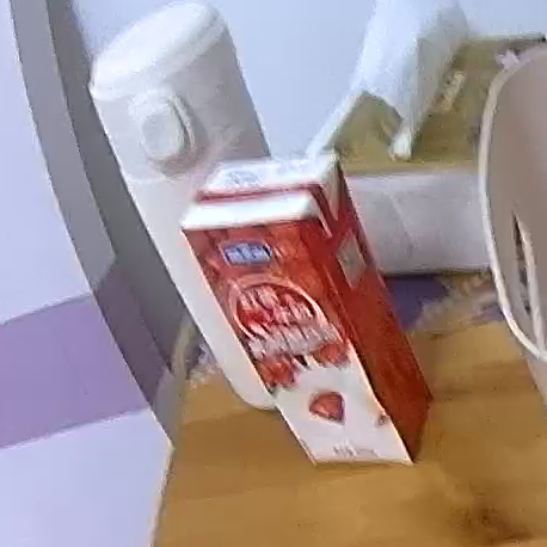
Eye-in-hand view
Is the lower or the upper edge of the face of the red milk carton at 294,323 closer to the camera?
upper
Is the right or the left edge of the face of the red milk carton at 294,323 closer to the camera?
right
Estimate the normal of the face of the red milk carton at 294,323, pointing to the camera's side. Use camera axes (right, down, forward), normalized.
[-0.35, 0.68, -0.64]
